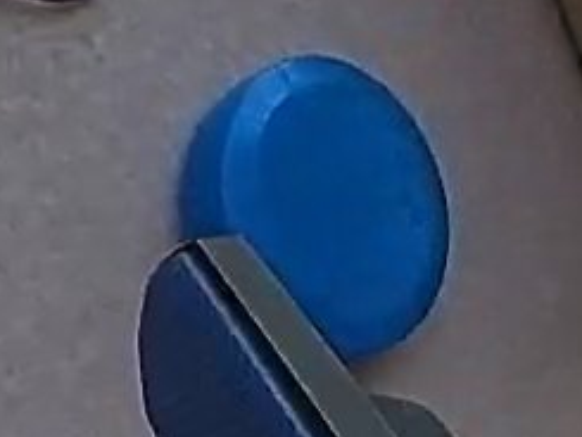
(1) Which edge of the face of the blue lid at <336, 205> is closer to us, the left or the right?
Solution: Left.
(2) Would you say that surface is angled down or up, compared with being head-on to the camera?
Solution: Up.
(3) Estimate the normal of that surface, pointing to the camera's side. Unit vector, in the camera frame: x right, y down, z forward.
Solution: (0.60, -0.27, -0.75)
